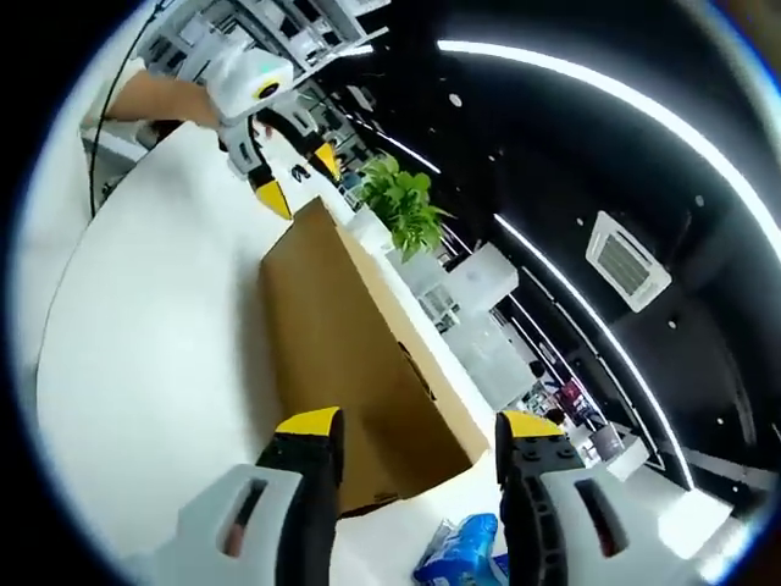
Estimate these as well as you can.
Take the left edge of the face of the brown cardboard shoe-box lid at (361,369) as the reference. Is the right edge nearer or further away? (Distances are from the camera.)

Nearer.

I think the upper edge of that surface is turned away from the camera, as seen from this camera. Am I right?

Yes.

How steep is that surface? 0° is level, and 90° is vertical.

89 degrees.

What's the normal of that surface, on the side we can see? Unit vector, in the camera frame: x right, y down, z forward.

x=-0.53, y=-0.40, z=-0.75

